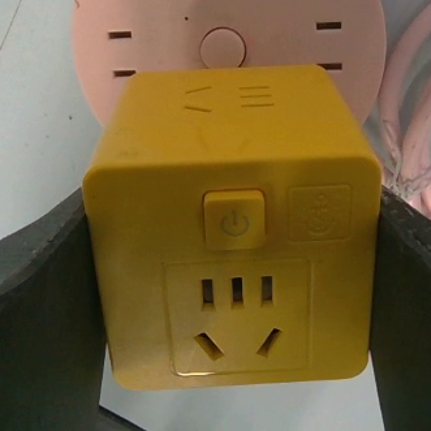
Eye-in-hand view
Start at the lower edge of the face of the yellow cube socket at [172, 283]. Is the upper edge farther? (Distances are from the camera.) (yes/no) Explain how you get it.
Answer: Normal (right, down, forward): (0.00, 0.43, -0.90)
Result: no
